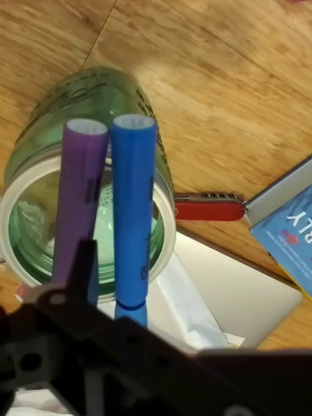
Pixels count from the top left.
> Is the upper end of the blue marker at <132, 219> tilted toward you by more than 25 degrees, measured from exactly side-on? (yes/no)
yes
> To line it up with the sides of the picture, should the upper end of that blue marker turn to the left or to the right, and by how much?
turn it to the left by 1 degree
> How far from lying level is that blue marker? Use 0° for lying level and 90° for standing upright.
5 degrees
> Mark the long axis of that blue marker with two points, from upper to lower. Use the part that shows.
<134, 114> and <131, 326>
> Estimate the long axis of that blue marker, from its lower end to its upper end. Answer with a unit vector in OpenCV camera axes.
(0.04, -0.86, -0.51)
